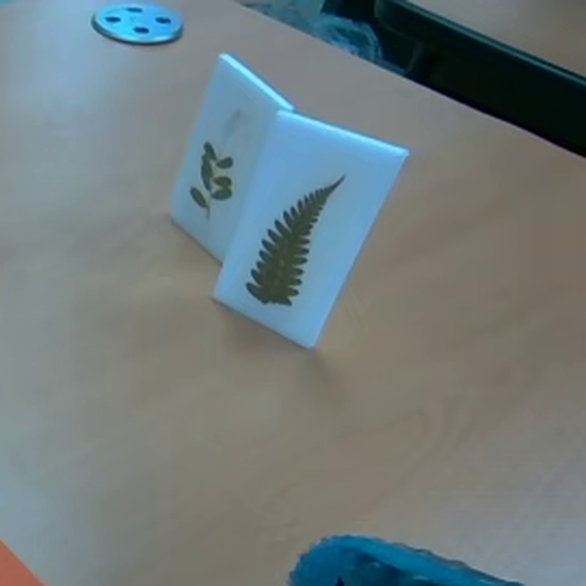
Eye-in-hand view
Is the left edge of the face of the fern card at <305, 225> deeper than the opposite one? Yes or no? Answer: yes
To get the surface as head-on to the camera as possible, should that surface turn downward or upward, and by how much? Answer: turn it up by 18°
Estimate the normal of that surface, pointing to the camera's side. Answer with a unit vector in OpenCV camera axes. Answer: (-0.37, 0.33, -0.87)
